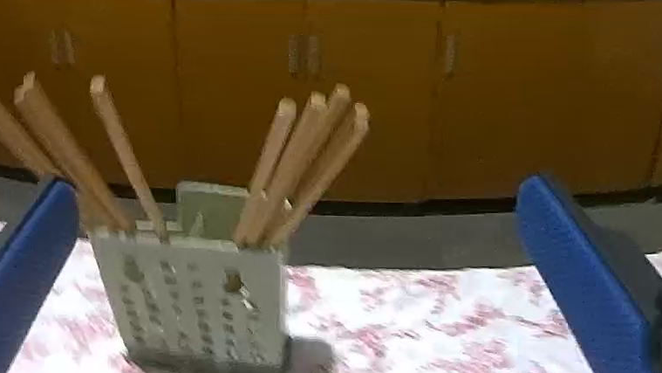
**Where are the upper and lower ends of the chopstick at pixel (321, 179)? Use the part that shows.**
(369, 108) and (271, 249)

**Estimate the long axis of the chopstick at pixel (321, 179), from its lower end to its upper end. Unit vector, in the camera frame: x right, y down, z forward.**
[0.41, -0.58, -0.71]

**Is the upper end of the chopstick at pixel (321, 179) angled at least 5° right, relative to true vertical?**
yes

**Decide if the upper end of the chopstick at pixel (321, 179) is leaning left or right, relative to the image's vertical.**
right

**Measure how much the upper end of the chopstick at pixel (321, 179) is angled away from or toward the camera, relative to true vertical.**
toward the camera by 21°

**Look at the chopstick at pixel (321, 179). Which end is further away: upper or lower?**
the lower end

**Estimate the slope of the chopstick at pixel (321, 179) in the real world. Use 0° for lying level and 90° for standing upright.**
60°

